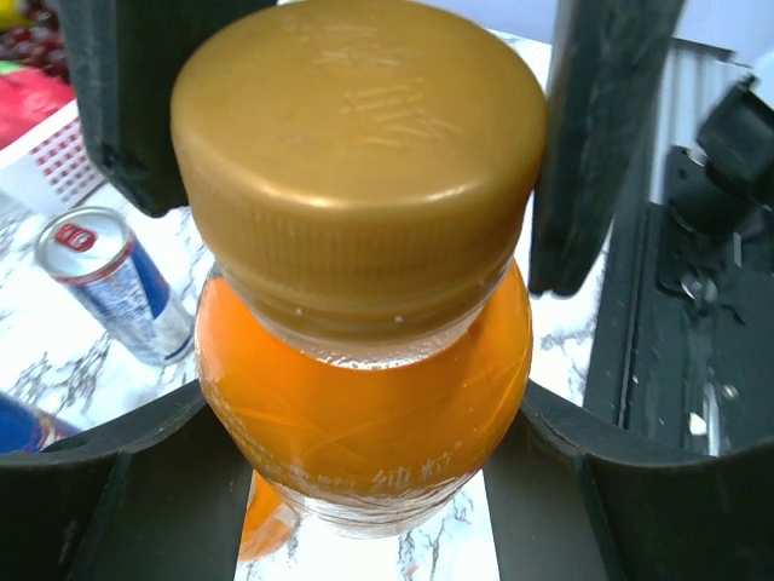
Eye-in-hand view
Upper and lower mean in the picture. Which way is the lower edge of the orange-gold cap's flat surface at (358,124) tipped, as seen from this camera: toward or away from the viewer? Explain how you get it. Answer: Normal (right, down, forward): [0.02, -0.46, -0.89]
Result: Toward the viewer.
